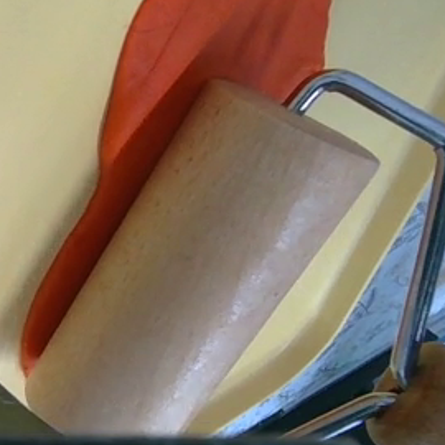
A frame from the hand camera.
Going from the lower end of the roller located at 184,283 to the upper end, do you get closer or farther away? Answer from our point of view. Closer
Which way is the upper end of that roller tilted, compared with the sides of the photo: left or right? Right
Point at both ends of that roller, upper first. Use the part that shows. 308,116 and 68,438
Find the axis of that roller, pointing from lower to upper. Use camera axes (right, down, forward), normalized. (0.56, -0.82, -0.14)
